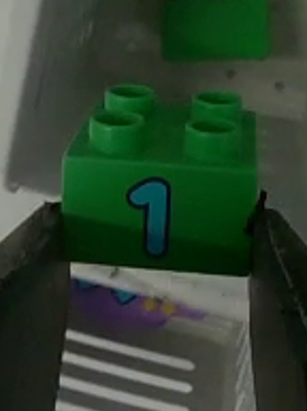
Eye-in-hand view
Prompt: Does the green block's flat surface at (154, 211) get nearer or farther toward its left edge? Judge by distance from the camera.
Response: farther

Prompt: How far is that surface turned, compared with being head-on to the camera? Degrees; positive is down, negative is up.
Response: 20

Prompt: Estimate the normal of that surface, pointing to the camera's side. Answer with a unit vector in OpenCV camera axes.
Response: x=-0.14, y=0.34, z=-0.93

